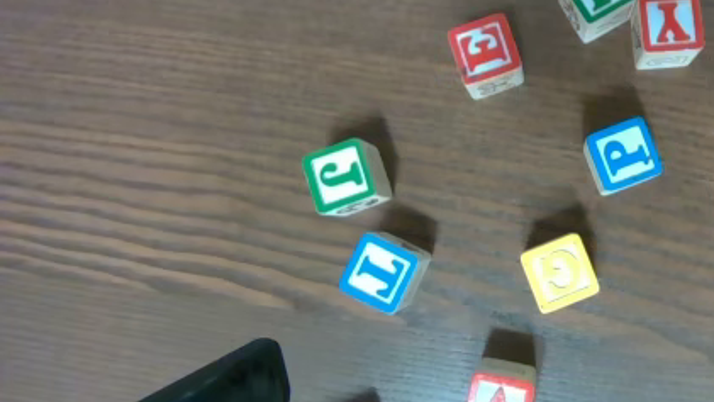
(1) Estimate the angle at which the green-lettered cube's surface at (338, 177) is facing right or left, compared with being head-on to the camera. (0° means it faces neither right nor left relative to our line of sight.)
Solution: Left by 22°
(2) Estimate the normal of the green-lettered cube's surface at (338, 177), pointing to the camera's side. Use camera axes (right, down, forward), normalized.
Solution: (-0.35, -0.04, -0.94)
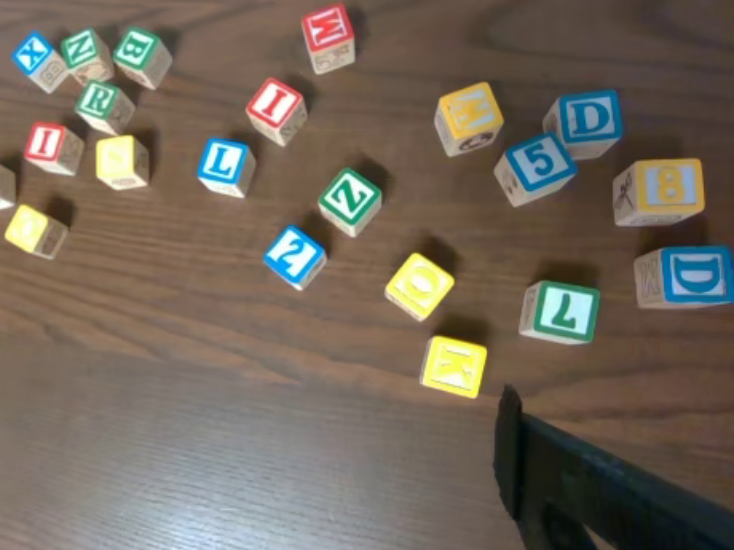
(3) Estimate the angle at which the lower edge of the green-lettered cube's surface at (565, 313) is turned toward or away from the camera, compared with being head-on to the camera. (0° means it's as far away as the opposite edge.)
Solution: Toward by 8°
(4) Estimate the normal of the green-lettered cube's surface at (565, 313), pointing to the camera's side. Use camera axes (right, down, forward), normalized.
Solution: (-0.01, -0.19, -0.98)
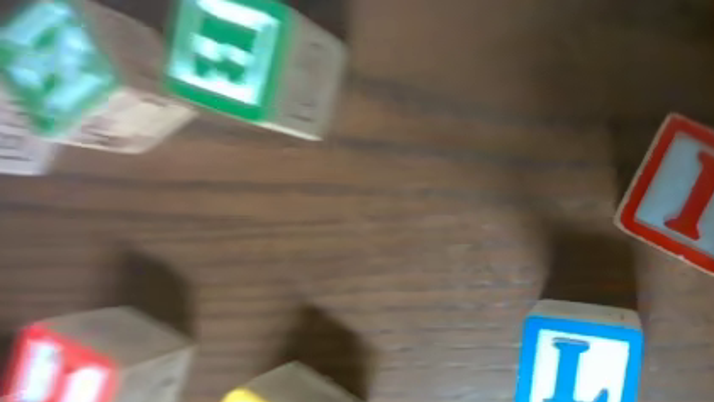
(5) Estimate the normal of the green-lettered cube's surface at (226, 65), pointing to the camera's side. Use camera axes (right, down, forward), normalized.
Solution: (-0.42, -0.02, -0.91)
